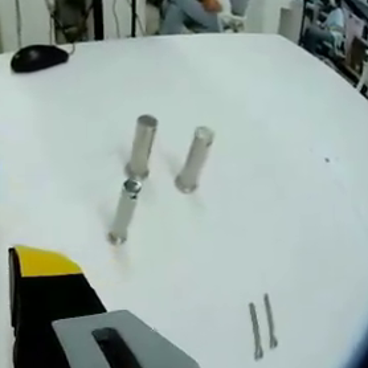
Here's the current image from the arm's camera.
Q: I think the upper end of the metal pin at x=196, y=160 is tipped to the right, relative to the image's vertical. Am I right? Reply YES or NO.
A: YES
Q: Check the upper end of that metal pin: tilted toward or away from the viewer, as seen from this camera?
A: Toward.
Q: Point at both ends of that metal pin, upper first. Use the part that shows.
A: x=207, y=127 and x=182, y=191
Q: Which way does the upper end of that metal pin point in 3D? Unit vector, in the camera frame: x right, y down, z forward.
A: [0.30, -0.68, -0.67]
